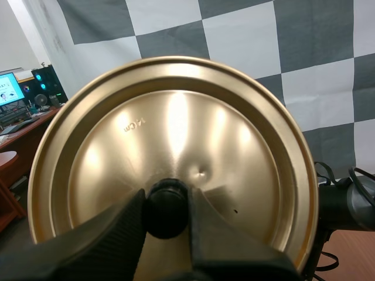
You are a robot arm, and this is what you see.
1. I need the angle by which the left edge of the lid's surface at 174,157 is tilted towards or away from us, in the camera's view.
4 degrees away
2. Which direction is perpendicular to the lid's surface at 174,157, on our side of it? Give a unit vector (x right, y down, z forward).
[-0.01, -0.04, -1.00]
